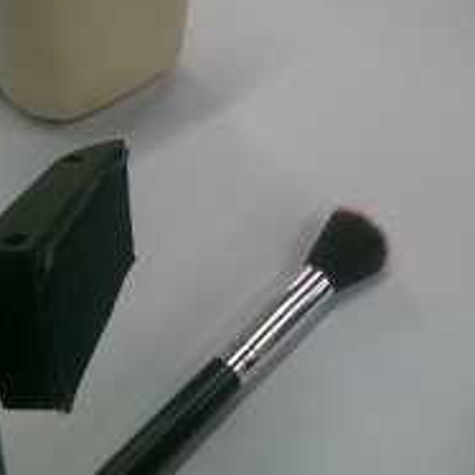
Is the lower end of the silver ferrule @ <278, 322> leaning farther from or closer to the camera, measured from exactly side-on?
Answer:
closer
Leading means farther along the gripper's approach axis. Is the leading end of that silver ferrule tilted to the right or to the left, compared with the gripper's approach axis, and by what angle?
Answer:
right by 42 degrees
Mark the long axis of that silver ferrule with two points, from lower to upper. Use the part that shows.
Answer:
<232, 371> and <323, 274>
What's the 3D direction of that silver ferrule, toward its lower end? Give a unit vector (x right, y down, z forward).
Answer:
[-0.66, 0.57, -0.49]
